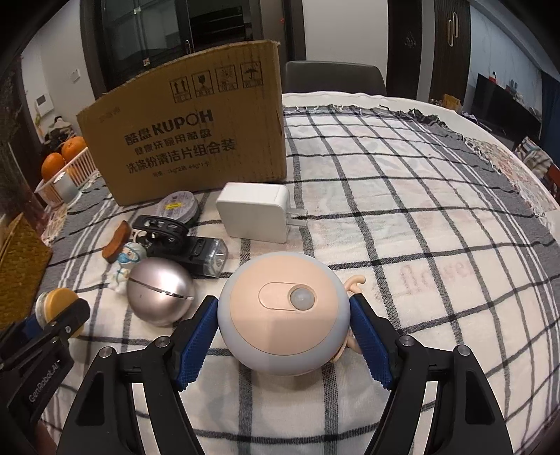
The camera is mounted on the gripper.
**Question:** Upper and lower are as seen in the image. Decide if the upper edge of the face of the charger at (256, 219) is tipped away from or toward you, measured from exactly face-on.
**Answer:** Toward.

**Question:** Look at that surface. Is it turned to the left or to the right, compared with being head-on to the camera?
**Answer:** Left.

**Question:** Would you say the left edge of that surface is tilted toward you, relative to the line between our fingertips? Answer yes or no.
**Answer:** No.

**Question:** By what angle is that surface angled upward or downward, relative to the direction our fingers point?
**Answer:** Down by 37°.

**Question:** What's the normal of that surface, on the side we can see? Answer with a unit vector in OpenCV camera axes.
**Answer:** (-0.20, 0.73, -0.65)

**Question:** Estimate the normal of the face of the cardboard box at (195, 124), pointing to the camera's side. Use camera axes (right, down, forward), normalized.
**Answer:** (0.04, 0.75, -0.67)

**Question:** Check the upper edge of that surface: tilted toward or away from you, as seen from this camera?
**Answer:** Toward.

